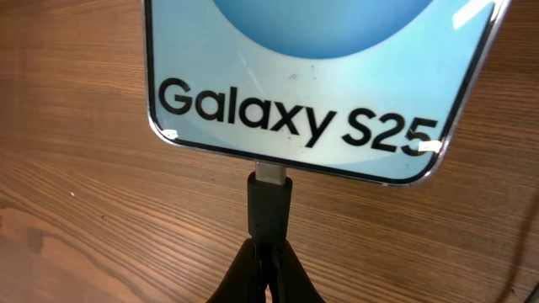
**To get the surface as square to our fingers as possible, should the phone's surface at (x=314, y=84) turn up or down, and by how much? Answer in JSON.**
{"turn": "down", "degrees": 3}

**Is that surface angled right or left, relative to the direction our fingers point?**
Left.

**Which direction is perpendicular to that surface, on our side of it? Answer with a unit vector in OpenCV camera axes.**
[-0.18, 0.36, -0.91]

